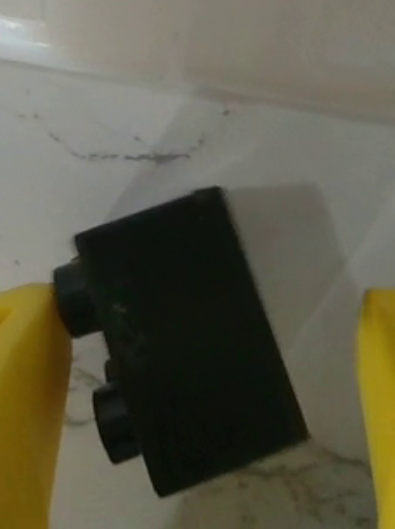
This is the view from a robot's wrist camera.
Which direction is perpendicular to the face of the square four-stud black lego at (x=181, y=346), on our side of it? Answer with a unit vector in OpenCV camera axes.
x=0.06, y=0.09, z=-0.99
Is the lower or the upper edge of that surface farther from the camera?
The lower edge.
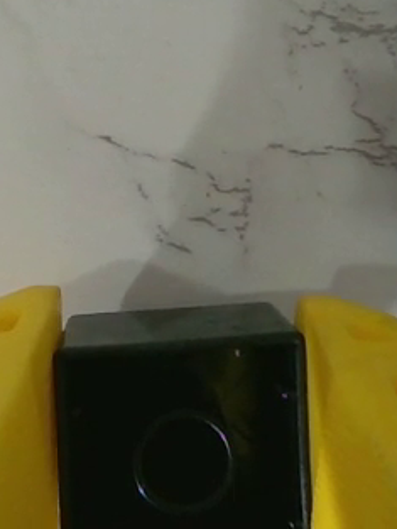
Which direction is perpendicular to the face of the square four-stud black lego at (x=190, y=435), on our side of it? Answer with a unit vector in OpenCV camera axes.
x=0.09, y=0.21, z=-0.97
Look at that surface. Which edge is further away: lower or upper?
The lower edge.
